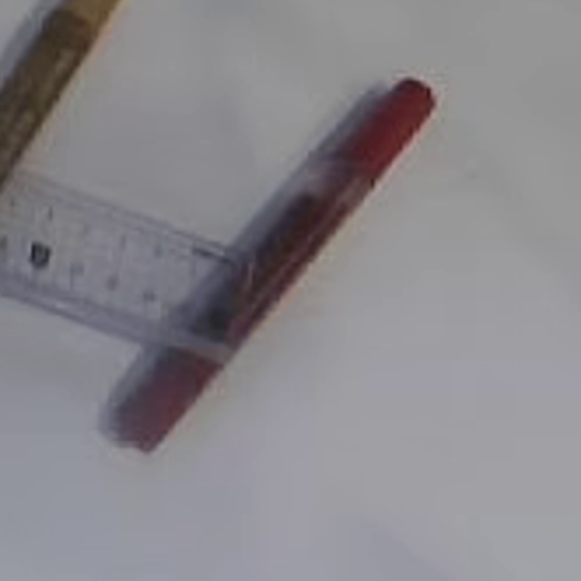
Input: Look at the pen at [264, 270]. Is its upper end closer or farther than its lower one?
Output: Farther.
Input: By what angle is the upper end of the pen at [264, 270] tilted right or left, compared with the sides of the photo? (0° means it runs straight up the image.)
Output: 39° right.
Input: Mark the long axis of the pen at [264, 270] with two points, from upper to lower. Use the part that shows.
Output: [418, 80] and [124, 444]
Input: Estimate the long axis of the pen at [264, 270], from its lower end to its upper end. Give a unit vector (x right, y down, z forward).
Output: (0.50, -0.67, 0.55)
